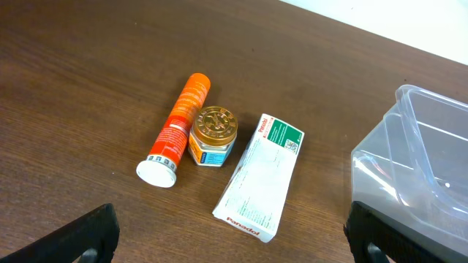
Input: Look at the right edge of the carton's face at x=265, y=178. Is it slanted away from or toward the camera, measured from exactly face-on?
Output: away from the camera
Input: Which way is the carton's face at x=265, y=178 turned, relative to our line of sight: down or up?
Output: up
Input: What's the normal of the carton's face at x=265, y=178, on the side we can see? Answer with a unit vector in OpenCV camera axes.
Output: (0.21, -0.58, -0.79)
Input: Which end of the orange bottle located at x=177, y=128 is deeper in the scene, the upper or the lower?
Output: the upper end
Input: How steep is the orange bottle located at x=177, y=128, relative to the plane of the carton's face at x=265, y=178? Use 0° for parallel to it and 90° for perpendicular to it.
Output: 4°
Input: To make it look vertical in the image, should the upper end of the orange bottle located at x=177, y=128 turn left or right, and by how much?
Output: turn it left by 25°
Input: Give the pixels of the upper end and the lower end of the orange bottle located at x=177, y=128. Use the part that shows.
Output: x=202, y=74 and x=151, y=184
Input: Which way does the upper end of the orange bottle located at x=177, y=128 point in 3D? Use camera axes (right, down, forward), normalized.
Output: (0.18, -0.73, 0.66)
